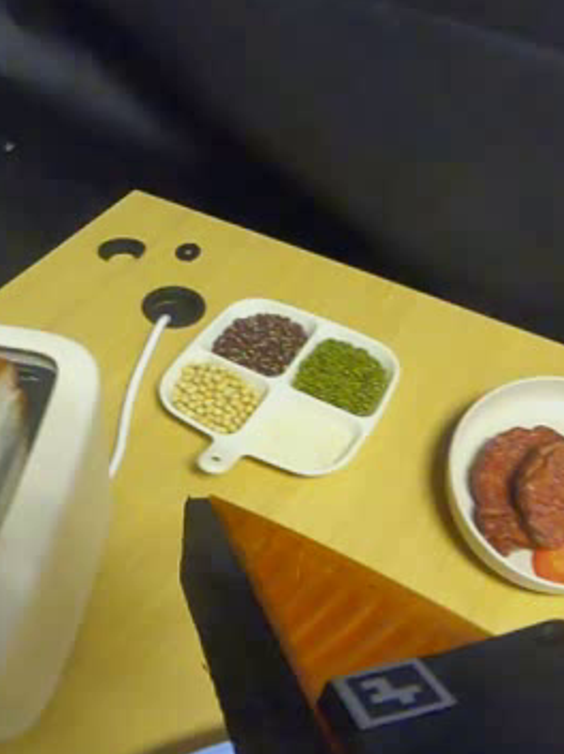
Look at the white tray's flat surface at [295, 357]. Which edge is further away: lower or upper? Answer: The upper edge.
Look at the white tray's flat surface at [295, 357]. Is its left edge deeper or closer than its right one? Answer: Closer.
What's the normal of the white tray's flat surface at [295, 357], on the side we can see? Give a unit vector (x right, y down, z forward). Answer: (0.13, -0.64, -0.75)
